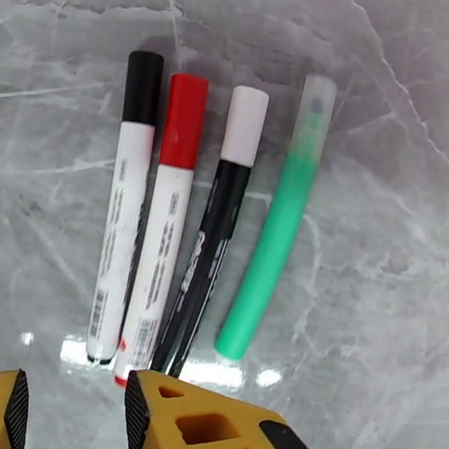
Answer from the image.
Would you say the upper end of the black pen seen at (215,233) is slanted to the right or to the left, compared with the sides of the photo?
Right.

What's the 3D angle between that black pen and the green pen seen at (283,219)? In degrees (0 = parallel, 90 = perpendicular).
2 degrees.

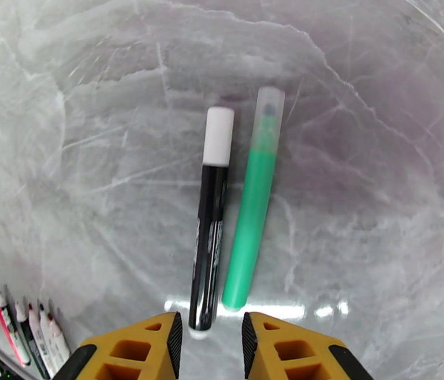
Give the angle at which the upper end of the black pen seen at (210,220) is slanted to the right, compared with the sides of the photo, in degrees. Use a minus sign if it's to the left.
5

